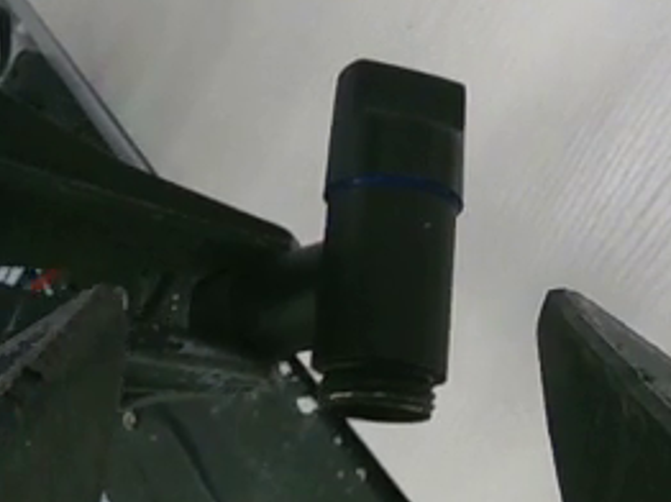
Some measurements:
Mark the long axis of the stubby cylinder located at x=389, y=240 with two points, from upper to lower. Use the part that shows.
x=402, y=64 and x=375, y=418
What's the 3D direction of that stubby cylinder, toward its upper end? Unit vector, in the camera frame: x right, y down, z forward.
[0.09, -0.96, 0.28]
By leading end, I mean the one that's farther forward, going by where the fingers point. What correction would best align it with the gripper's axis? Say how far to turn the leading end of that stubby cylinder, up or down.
turn it down by 19 degrees
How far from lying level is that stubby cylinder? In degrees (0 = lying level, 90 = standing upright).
8 degrees
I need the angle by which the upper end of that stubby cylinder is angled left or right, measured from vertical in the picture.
right by 4 degrees
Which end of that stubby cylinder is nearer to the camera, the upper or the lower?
lower
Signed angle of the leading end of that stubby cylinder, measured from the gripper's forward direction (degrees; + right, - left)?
5
